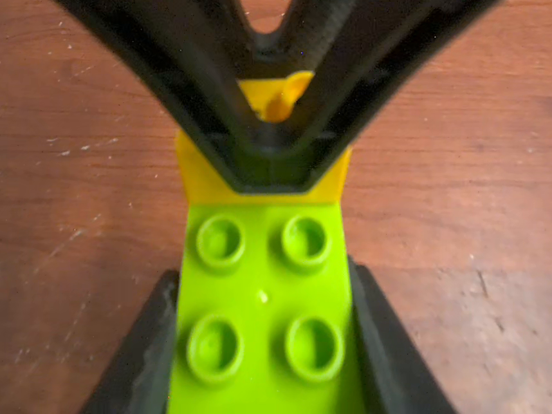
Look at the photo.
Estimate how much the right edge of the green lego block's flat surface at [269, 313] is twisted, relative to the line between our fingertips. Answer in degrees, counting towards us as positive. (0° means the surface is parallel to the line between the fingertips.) 1
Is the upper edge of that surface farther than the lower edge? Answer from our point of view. Yes
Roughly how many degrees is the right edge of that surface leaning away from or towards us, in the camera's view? Towards us by 1°
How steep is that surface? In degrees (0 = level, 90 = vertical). 1°
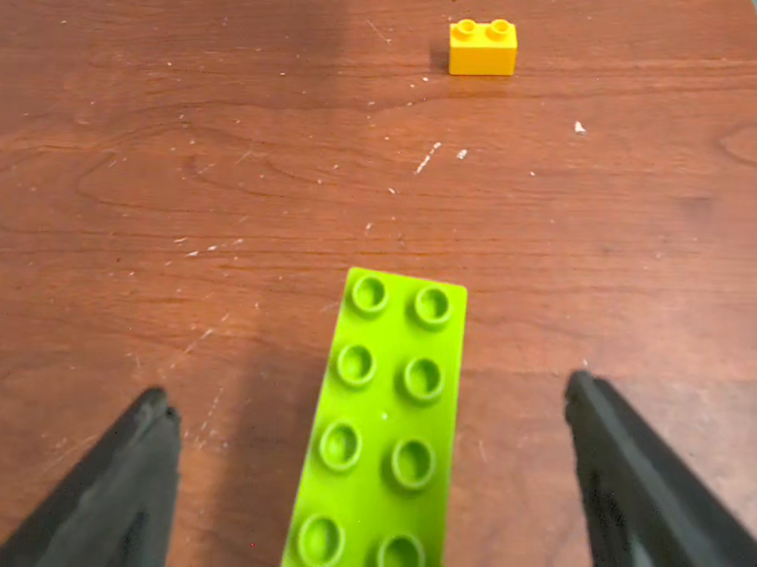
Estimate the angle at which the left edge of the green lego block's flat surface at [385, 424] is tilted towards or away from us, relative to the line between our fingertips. Away from us by 8°
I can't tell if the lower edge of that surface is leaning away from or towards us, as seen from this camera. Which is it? Towards us
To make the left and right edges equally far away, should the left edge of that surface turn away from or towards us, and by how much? Turn it towards us by 8°
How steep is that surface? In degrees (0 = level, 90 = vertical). 5°
